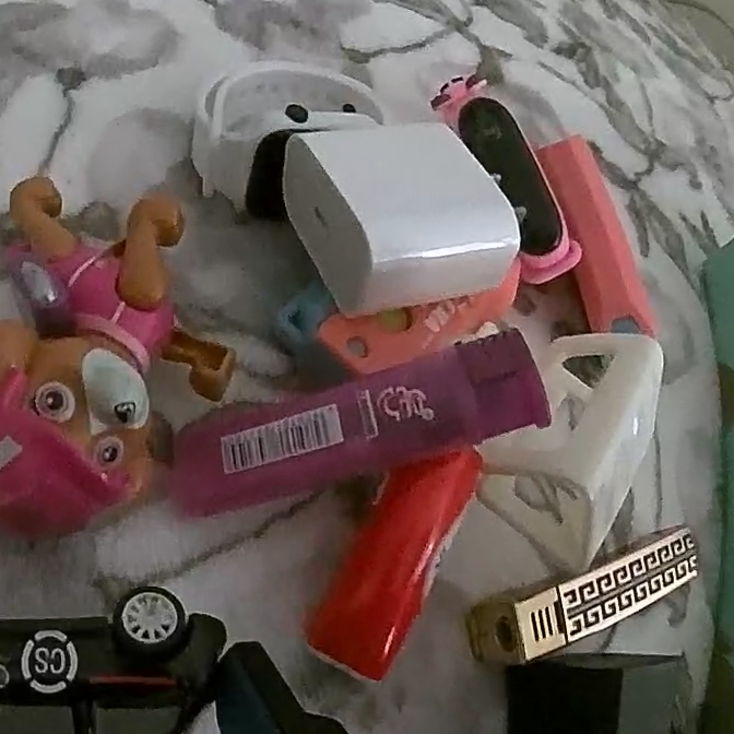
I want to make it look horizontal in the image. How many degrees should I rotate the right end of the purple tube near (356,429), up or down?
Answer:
turn it down by 16 degrees
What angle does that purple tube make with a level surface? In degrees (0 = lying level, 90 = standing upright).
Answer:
37 degrees
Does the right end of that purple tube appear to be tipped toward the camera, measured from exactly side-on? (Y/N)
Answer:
Y
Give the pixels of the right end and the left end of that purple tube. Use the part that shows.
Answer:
(540,374) and (169,483)
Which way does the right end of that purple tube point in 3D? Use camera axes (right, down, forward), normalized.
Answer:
(0.95, -0.30, -0.11)
